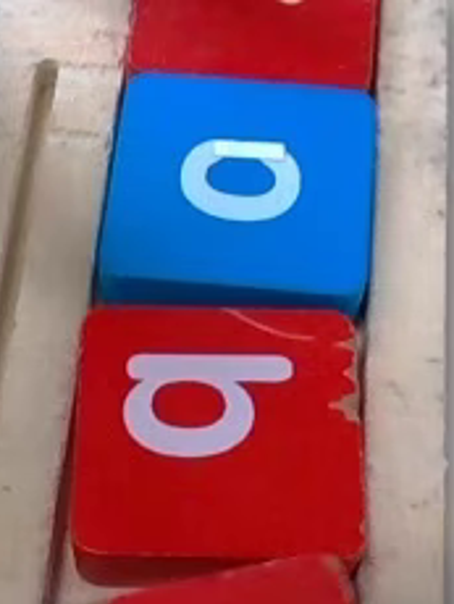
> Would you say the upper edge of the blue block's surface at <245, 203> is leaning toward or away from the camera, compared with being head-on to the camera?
away from the camera
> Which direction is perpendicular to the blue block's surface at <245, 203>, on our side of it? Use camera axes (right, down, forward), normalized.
[0.06, -0.60, -0.80]
